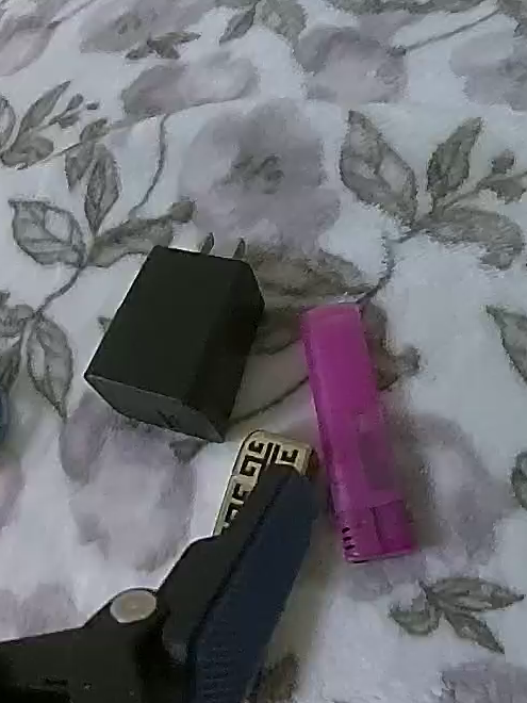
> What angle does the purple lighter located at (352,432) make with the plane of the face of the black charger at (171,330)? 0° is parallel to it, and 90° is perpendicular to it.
3 degrees
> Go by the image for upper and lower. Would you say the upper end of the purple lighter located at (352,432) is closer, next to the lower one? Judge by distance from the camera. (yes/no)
no
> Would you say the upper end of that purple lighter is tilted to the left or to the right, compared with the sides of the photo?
to the left
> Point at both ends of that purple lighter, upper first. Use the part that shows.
(328,304) and (380,560)
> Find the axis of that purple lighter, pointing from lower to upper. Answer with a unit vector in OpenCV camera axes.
[-0.10, -0.87, 0.49]
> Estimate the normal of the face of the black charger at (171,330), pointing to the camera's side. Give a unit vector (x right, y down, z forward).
[-0.22, -0.50, -0.83]
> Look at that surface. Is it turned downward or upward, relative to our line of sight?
upward
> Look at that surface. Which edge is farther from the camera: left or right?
the left edge
